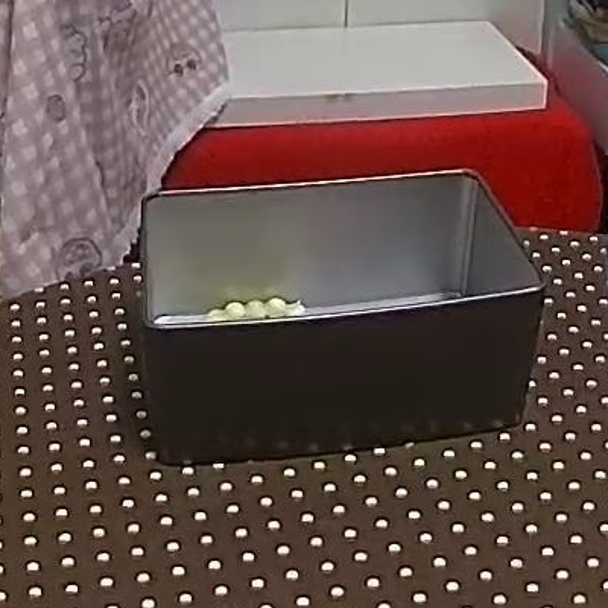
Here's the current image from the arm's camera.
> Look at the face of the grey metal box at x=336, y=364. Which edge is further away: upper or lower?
the lower edge
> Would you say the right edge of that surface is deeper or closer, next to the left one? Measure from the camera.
deeper
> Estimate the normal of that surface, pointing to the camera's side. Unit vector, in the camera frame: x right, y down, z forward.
[0.15, 0.60, -0.79]
